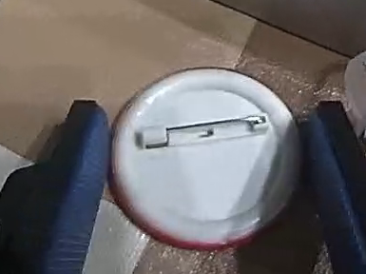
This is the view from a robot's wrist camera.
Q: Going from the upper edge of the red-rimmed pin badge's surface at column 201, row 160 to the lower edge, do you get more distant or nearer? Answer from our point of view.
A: nearer
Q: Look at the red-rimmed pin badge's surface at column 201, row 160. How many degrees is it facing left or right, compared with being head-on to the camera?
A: 0°
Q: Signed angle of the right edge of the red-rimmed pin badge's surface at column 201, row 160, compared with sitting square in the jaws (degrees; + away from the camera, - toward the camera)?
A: 0
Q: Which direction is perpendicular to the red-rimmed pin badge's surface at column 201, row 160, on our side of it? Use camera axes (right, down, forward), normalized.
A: [-0.03, -0.32, -0.95]
